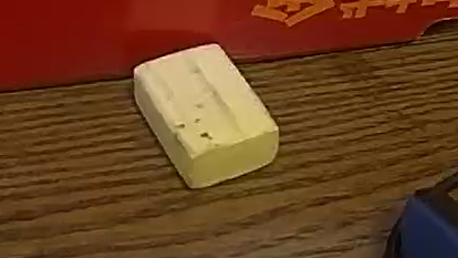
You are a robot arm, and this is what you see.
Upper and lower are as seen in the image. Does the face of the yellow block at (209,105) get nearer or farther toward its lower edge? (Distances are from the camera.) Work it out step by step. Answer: Normal (right, down, forward): x=0.03, y=-0.69, z=-0.73
Result: Nearer.
